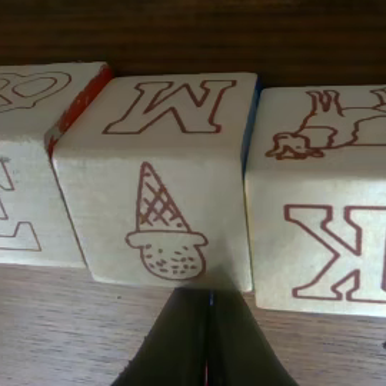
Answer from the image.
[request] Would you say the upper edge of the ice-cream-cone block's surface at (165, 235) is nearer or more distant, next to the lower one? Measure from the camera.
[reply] nearer
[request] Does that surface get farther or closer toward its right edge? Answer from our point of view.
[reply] closer
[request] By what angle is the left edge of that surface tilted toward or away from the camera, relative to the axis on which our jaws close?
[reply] away by 10 degrees
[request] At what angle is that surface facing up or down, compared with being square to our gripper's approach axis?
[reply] down by 6 degrees
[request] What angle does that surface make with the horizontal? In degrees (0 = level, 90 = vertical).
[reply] 0 degrees
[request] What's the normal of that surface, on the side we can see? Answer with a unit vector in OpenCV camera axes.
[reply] [-0.20, 0.62, -0.76]
